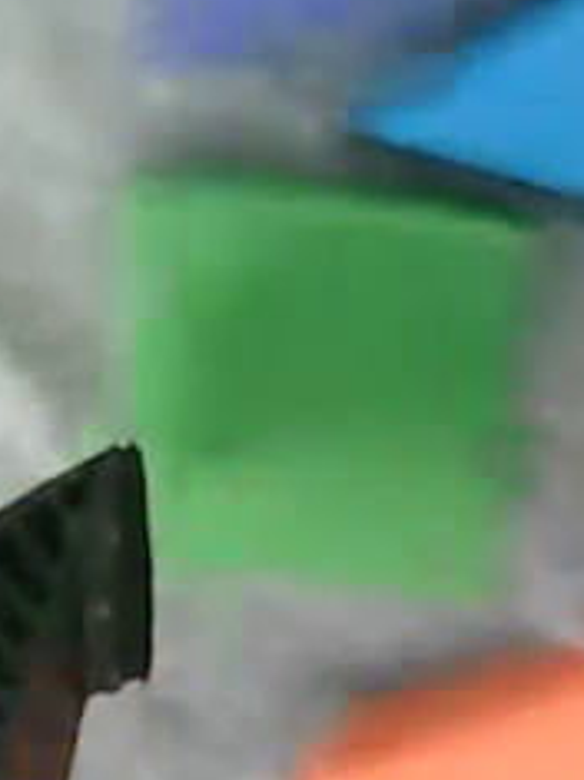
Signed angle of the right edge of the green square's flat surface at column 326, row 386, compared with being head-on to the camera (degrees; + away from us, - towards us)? 2
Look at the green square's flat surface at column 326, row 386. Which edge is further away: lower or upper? The lower edge
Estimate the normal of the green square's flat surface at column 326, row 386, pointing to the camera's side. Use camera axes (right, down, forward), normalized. (0.02, 0.35, -0.94)
